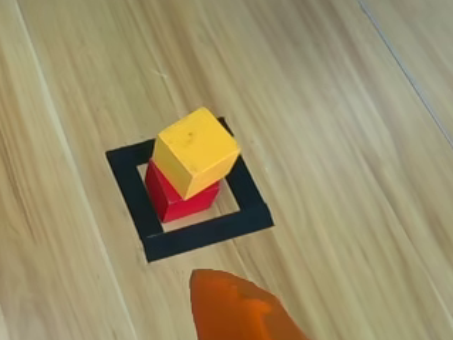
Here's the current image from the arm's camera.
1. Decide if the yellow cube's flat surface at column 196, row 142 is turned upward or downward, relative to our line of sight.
up
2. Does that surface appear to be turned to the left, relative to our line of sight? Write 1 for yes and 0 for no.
0
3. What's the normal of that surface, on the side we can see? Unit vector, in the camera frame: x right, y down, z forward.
(0.21, -0.46, -0.86)
